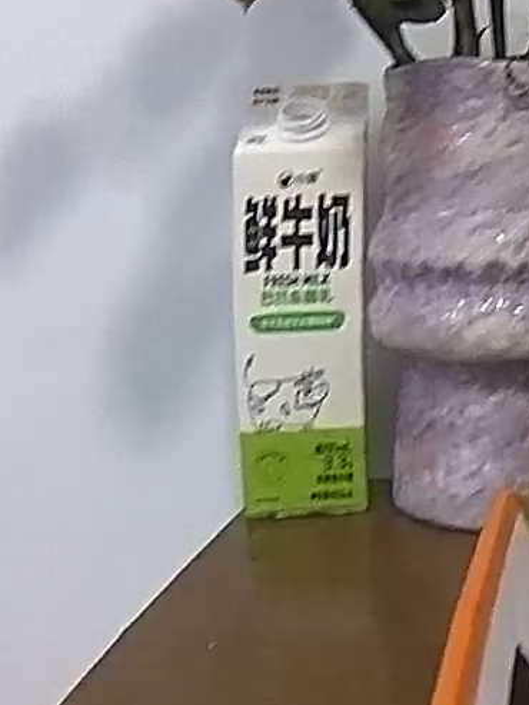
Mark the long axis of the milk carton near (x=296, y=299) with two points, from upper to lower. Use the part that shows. (x=301, y=84) and (x=306, y=514)
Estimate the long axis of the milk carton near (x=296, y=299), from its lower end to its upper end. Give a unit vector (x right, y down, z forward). [-0.06, -0.98, -0.16]
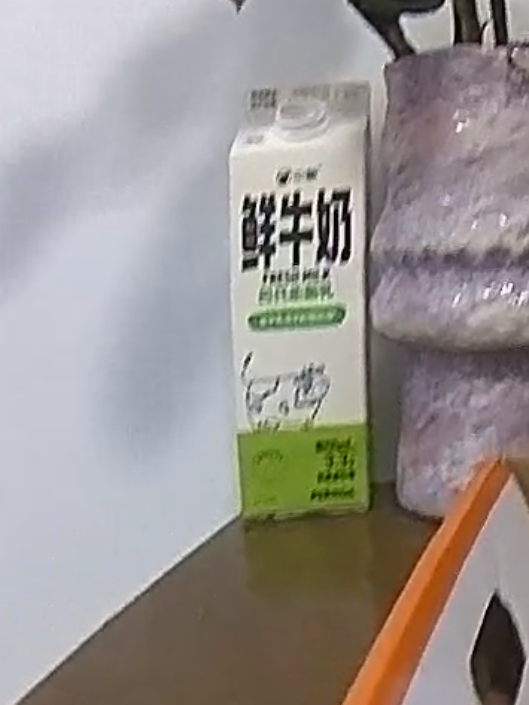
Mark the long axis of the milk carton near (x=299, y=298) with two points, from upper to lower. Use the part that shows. (x=305, y=85) and (x=306, y=513)
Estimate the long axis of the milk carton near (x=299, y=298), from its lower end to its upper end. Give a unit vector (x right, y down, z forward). [-0.06, -0.99, -0.11]
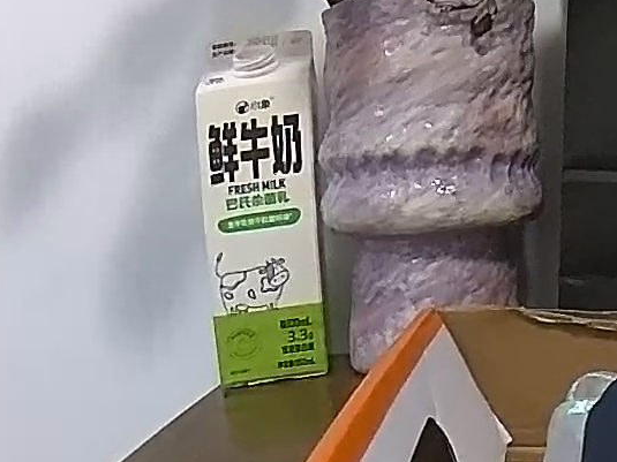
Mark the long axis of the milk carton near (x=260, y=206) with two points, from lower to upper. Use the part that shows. (x=274, y=380) and (x=255, y=34)
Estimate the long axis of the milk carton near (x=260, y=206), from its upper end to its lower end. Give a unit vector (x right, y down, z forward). [0.08, 1.00, 0.05]
